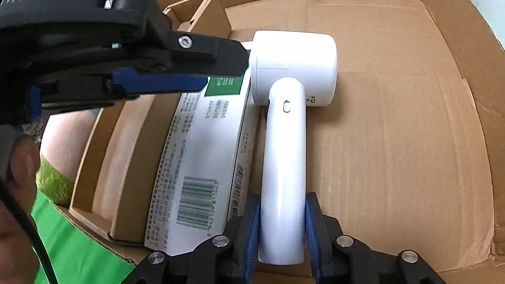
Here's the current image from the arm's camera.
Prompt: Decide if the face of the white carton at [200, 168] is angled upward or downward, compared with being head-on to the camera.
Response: upward

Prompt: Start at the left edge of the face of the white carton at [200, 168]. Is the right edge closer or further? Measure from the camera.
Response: closer

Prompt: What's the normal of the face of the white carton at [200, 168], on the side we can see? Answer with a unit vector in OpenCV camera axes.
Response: (-0.34, -0.39, -0.86)

